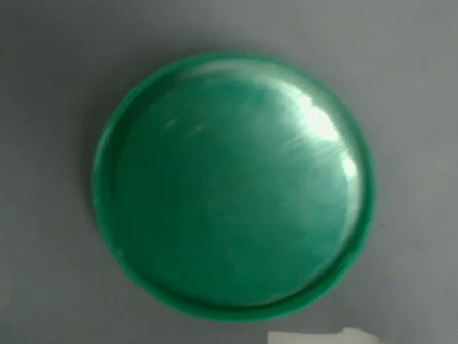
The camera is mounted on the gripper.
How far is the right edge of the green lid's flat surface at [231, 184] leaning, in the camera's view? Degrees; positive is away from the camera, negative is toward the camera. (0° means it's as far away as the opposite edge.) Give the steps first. Normal (right, down, forward): [-0.05, 0.26, -0.96]
Result: -3
